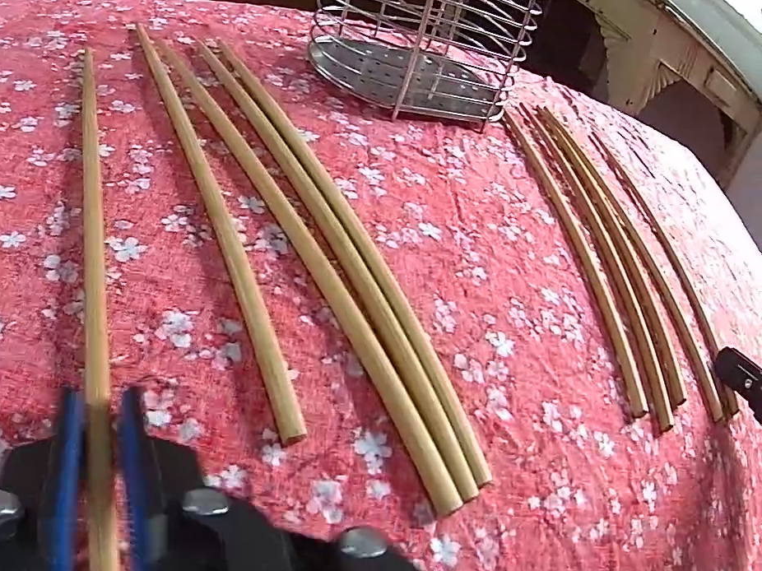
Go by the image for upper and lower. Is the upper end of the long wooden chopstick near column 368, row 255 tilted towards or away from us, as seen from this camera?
Away from us.
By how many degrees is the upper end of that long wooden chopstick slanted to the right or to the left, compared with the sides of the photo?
32 deg to the left.
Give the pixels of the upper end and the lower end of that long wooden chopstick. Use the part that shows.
column 212, row 47 and column 486, row 484
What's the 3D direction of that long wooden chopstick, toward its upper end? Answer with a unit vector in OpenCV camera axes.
x=-0.48, y=-0.75, z=0.46
